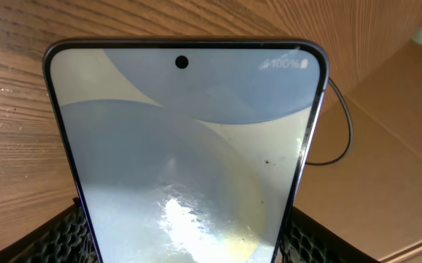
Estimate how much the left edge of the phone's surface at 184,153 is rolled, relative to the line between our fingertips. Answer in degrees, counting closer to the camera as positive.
-3
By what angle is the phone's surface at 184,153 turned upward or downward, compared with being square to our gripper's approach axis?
Downward by 1°
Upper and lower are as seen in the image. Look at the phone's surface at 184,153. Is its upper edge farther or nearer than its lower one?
Nearer
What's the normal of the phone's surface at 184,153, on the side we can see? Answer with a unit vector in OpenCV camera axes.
x=0.03, y=0.46, z=-0.89
